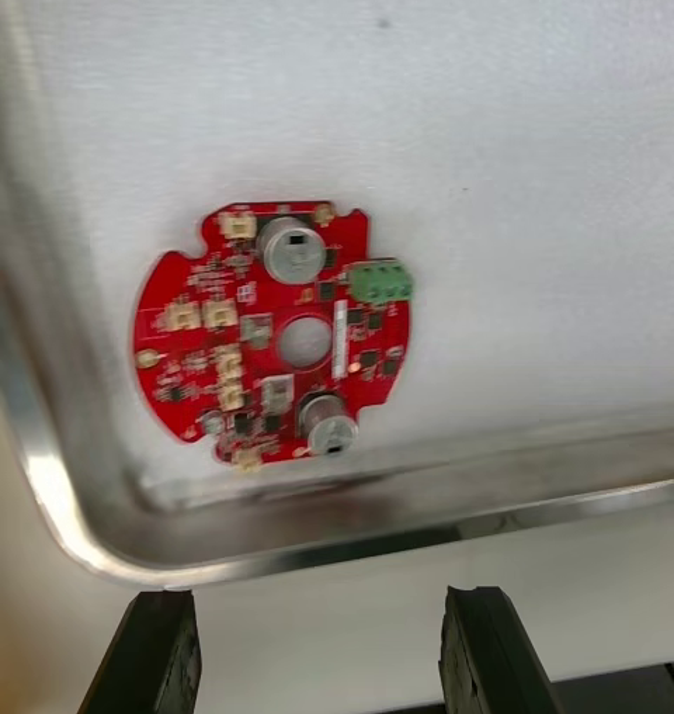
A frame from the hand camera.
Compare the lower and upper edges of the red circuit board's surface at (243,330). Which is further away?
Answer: the lower edge
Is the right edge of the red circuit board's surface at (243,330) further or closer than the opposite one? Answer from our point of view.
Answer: further
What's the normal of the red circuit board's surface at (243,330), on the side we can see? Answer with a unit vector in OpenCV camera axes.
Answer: [0.31, 0.40, -0.86]
